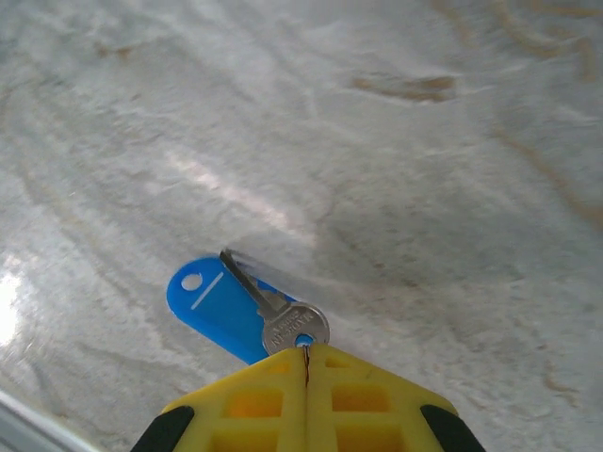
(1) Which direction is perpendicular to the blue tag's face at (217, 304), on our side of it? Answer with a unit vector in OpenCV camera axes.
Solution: [-0.02, -0.50, -0.87]
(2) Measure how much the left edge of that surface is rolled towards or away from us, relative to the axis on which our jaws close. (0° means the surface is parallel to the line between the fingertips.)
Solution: 0°
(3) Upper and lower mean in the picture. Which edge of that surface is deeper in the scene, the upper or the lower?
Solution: the upper edge
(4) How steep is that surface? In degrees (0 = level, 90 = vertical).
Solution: 51°
